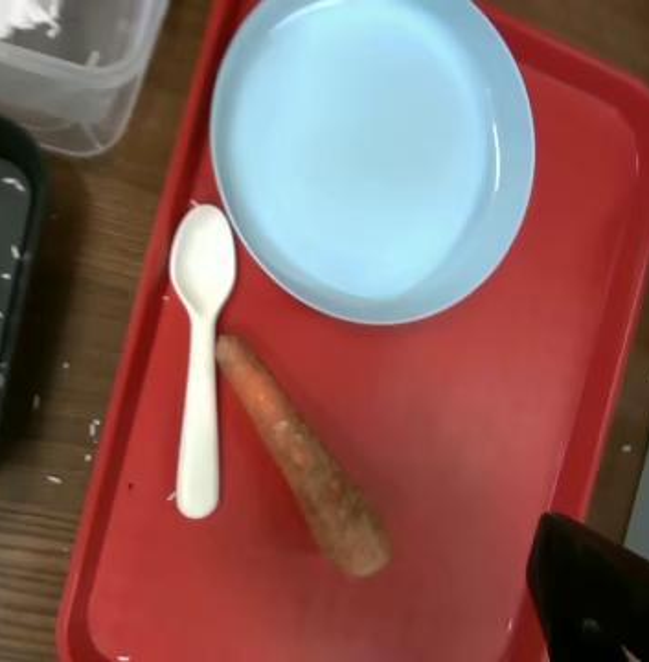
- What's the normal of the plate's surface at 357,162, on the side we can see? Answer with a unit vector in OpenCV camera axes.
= x=0.38, y=0.07, z=-0.92
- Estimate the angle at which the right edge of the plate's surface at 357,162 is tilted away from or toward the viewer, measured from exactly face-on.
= 26 degrees away from the viewer
